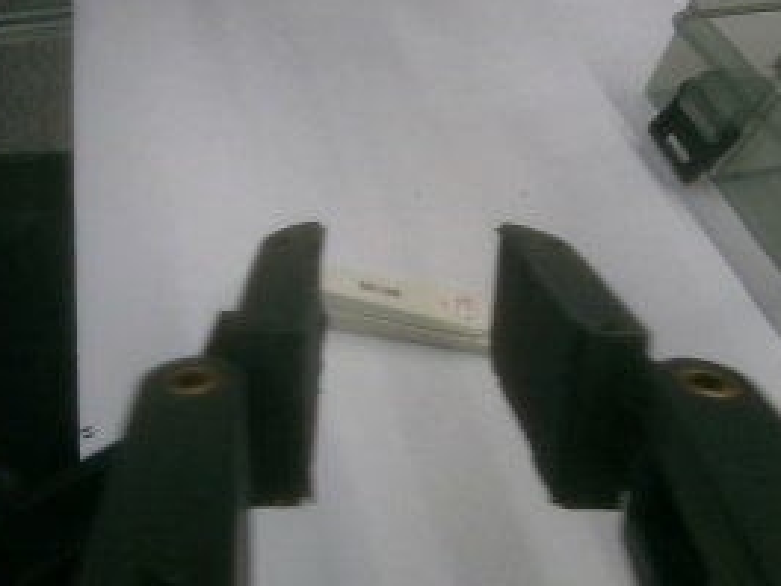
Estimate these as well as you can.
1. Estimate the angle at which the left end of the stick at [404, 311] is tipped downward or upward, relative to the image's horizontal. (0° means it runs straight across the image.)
Upward by 10°
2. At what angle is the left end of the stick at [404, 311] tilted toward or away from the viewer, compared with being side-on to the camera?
Toward the viewer by 7°
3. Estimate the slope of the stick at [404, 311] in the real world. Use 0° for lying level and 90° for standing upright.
2°
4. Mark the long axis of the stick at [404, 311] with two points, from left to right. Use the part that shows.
[319, 296] and [491, 326]
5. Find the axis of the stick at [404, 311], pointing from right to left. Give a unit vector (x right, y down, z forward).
(-0.98, -0.17, -0.09)
